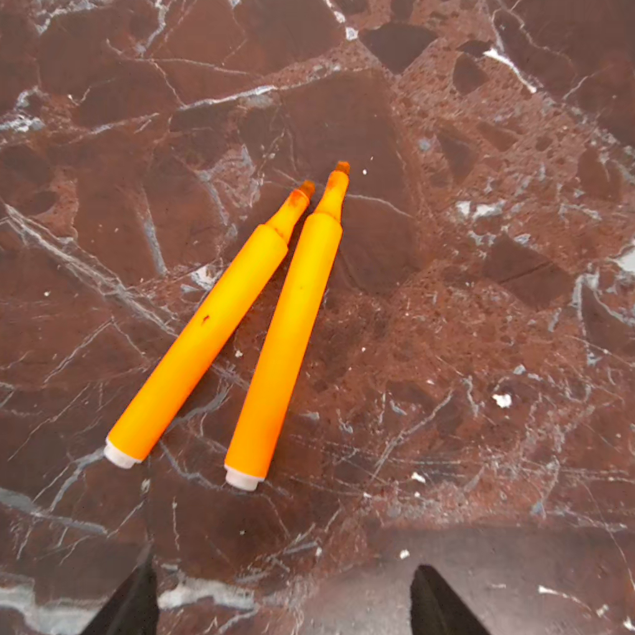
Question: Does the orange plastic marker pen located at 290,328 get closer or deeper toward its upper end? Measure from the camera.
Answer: deeper

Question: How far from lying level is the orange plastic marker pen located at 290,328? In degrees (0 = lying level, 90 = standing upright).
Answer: 0°

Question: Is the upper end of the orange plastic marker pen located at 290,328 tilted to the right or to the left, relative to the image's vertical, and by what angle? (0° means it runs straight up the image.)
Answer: 18° to the right

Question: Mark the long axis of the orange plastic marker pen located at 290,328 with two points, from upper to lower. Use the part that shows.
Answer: 345,162 and 237,487

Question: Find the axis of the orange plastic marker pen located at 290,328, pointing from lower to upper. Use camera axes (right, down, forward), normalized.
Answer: (0.31, -0.92, 0.24)

